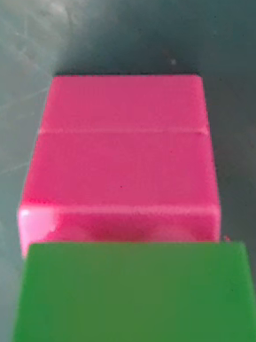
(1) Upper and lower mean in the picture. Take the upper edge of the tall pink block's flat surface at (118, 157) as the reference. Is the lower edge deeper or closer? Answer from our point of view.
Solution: closer
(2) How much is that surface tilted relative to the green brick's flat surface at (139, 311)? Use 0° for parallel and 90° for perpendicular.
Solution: 5 deg
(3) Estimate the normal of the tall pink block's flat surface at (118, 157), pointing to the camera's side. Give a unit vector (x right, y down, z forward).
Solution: x=0.07, y=-0.73, z=-0.68
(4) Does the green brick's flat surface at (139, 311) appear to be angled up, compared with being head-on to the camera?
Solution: yep
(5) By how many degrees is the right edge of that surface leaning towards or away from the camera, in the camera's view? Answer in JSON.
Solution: {"direction": "away", "degrees": 5}
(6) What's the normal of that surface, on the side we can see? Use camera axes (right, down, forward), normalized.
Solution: x=0.06, y=-0.66, z=-0.75
